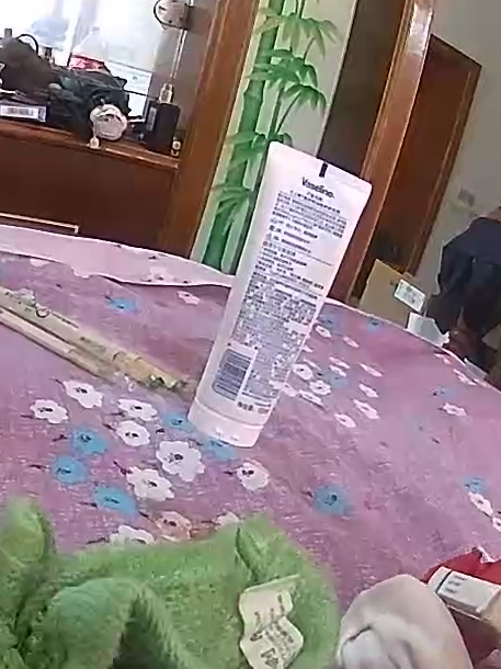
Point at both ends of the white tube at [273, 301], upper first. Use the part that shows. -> [322, 159] and [216, 442]
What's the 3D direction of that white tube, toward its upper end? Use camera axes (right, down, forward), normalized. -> [0.38, -0.91, -0.17]
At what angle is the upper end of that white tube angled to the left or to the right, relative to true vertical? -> 1° left
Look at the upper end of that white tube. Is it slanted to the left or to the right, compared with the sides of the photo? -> Right
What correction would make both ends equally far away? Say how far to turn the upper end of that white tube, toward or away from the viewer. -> Turn it 7° away from the viewer
